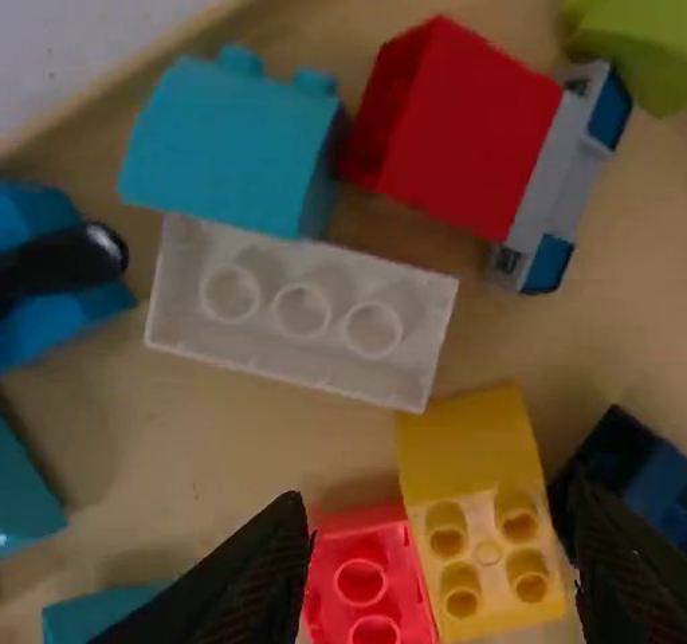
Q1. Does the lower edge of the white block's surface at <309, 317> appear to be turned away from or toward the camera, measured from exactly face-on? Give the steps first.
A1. Normal (right, down, forward): [-0.16, 0.26, -0.95]
Result: away from the camera

